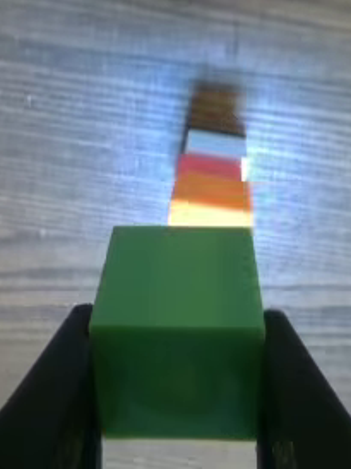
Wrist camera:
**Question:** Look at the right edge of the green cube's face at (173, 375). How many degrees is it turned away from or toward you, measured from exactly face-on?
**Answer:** toward me by 6 deg

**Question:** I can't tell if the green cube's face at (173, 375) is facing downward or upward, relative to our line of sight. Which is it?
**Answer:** downward

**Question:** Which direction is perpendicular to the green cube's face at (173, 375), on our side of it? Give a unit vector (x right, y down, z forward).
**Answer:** [-0.07, 0.47, -0.88]

